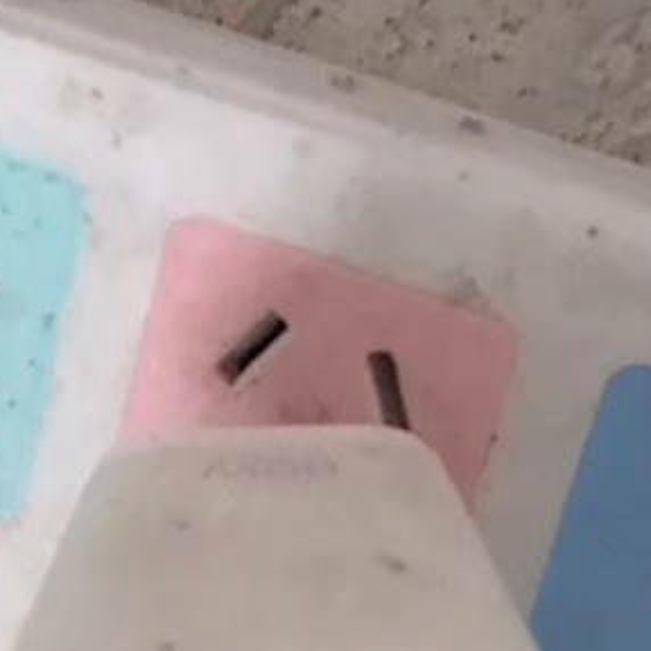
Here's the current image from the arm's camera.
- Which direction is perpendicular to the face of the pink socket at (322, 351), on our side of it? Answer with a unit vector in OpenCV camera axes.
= [-0.18, 0.24, -0.95]
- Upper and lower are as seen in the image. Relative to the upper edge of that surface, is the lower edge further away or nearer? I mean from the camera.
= Further away.
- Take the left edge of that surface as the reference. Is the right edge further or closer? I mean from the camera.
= Closer.
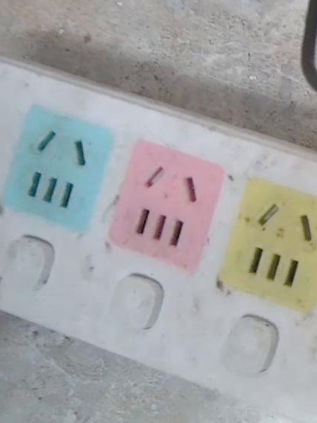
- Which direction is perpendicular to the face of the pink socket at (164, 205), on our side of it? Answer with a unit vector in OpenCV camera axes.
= [-0.65, -0.02, -0.76]
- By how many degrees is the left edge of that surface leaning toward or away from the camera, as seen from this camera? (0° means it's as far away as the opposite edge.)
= 40° away.
